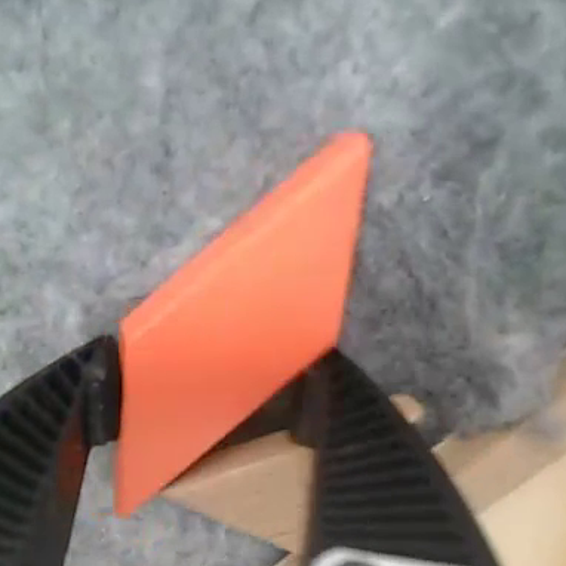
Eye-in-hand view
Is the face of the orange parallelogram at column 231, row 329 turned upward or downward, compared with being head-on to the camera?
down
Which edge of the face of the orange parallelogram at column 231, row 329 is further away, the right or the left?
right
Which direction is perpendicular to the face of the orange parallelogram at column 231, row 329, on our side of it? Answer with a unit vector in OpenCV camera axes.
[0.25, 0.39, -0.88]
